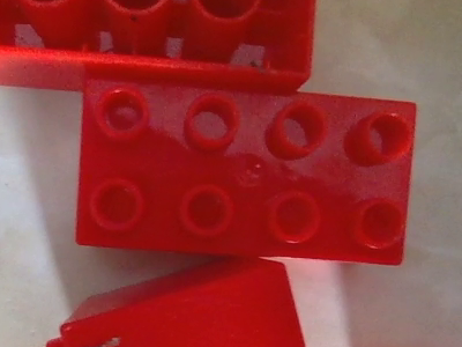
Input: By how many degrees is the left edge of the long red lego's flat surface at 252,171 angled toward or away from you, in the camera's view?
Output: Toward me by 12°.
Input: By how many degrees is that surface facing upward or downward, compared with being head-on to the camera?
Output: Upward by 6°.
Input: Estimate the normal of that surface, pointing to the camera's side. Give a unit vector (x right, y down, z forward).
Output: x=0.17, y=-0.10, z=-0.98
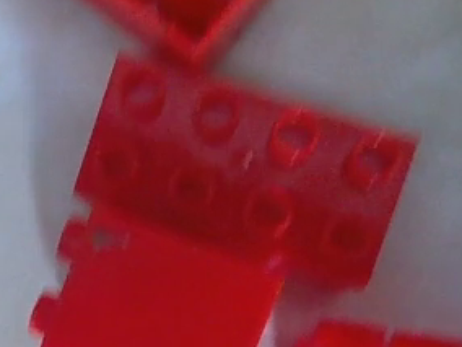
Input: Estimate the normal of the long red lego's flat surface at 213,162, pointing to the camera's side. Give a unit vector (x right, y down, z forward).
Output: x=0.04, y=-0.25, z=-0.97
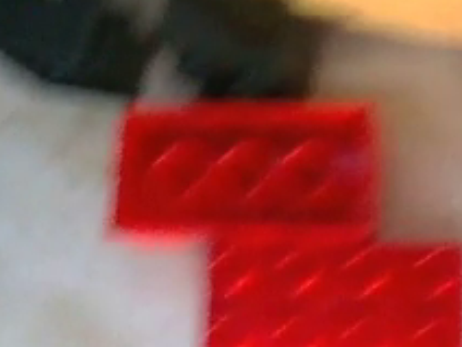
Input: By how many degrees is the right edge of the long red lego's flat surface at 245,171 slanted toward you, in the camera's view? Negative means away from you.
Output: 18
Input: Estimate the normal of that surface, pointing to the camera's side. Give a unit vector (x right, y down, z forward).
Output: x=-0.32, y=-0.22, z=-0.92
